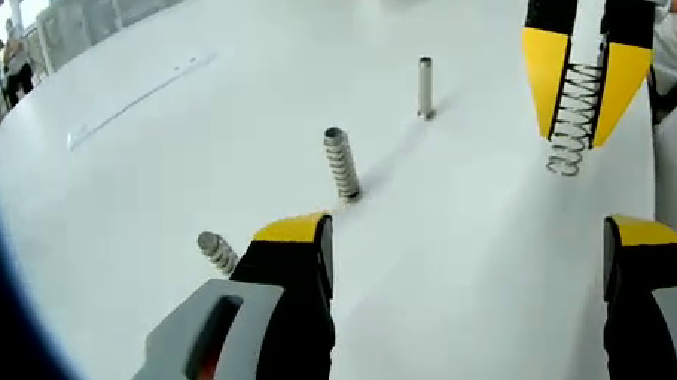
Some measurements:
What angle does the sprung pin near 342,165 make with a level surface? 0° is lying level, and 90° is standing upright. 88 deg
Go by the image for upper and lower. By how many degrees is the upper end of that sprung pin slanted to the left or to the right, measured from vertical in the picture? 15 deg left
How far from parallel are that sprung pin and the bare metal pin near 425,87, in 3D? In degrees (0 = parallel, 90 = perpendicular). 2 deg
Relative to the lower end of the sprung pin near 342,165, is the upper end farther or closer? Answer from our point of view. closer
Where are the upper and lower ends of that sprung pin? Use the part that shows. 332,126 and 352,204
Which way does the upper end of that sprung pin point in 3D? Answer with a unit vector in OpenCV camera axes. [-0.19, -0.66, -0.73]
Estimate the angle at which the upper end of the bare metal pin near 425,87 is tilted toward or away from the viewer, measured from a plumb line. 1 deg toward
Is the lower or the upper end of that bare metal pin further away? lower
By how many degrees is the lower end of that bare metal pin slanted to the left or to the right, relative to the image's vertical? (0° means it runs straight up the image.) 0 deg
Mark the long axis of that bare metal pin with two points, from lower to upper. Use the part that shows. 425,118 and 425,57
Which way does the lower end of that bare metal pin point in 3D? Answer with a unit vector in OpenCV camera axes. [0.20, 0.63, 0.75]
